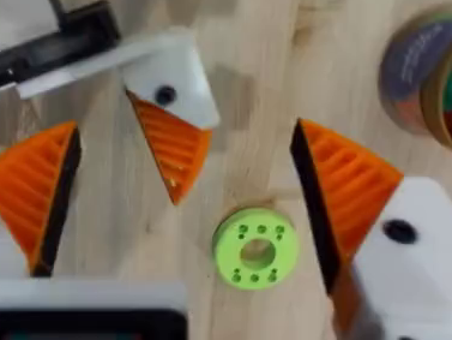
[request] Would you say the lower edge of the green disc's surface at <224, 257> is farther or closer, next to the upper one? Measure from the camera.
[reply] farther
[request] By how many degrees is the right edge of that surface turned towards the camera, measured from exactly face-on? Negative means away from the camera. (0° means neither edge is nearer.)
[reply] -14
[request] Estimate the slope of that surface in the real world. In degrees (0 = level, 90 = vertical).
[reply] 2°
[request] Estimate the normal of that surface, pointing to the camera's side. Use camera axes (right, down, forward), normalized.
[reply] (0.22, 0.36, -0.91)
